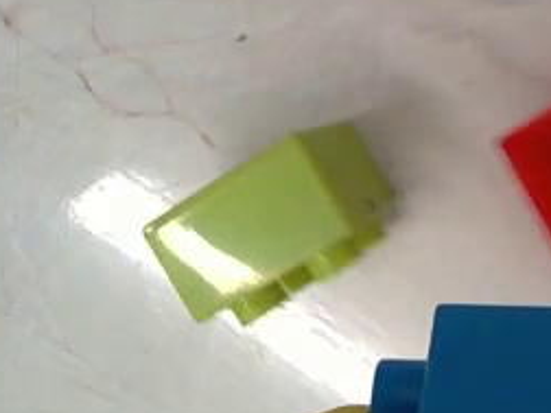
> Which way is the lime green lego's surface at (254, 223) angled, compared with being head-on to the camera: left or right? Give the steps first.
Normal (right, down, forward): x=-0.36, y=0.14, z=-0.92
Result: Left
